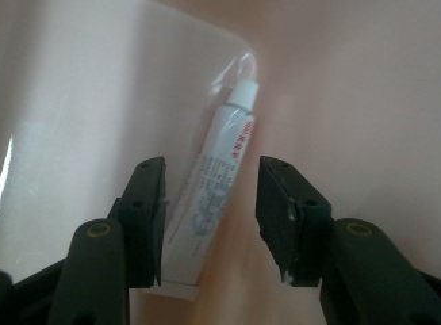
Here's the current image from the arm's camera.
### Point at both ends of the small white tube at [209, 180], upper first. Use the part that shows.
[249, 80] and [168, 283]

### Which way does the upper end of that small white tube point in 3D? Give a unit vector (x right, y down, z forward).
[0.36, -0.93, 0.08]

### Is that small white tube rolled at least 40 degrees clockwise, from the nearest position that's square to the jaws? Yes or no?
no

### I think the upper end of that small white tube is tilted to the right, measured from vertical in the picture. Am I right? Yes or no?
yes

